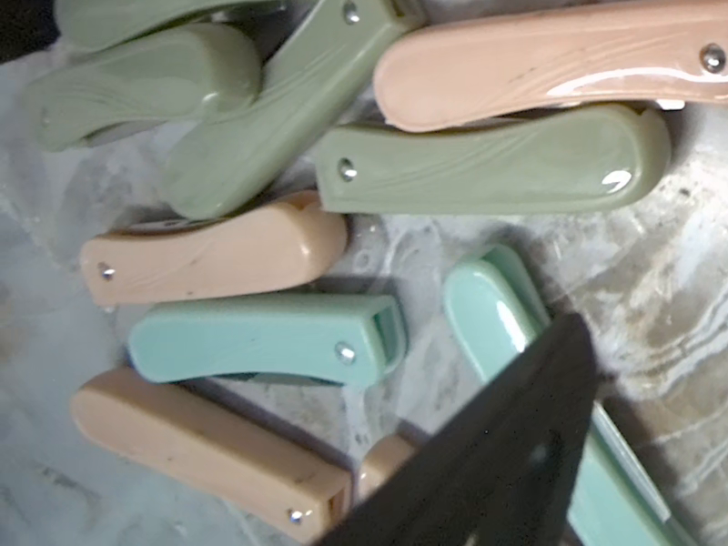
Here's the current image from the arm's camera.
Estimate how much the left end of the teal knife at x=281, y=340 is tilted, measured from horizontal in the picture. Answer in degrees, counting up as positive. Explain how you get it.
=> Ends: left x=127, y=338; right x=407, y=342
Result: 1
